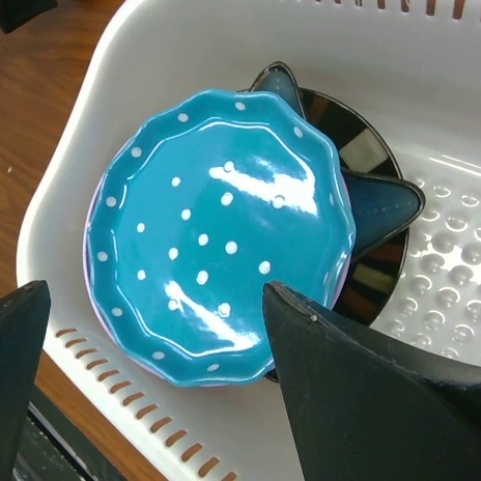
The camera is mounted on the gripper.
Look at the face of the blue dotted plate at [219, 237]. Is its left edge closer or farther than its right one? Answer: farther
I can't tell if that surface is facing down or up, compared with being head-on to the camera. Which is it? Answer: up
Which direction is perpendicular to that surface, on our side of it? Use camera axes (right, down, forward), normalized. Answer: [-0.45, -0.12, -0.88]
